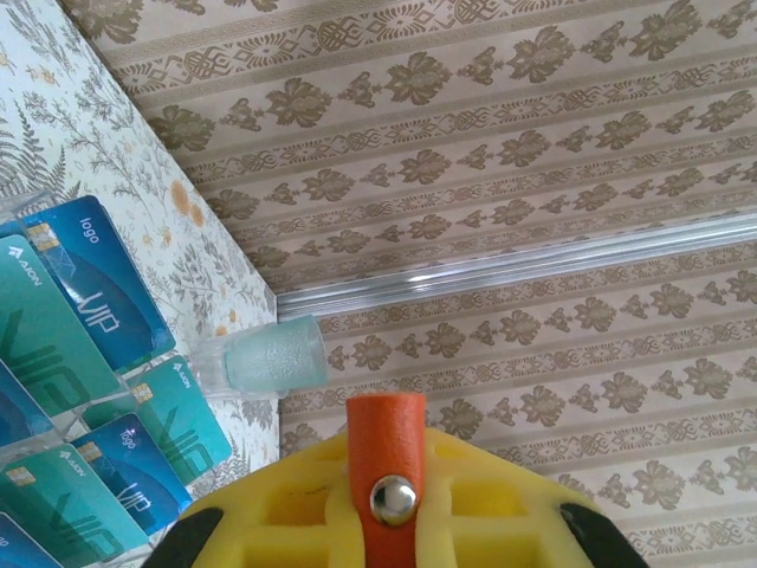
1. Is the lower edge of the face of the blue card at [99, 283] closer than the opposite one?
No.
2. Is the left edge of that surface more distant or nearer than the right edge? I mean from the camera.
Nearer.
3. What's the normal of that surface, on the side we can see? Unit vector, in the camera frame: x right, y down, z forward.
(0.61, 0.33, -0.72)
